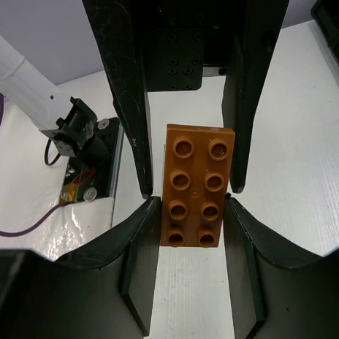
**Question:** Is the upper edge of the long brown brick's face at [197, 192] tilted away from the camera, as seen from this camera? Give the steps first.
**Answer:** Normal (right, down, forward): (-0.03, 0.36, -0.93)
Result: no

